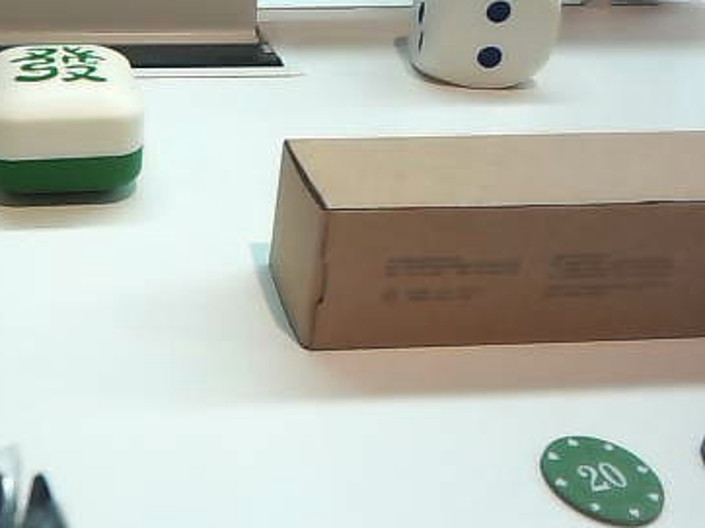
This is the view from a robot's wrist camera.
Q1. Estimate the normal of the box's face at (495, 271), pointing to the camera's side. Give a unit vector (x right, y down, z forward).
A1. x=0.31, y=0.52, z=-0.80

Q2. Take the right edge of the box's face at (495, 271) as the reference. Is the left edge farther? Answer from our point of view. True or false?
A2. False

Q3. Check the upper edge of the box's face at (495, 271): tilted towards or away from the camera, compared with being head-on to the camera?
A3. Towards

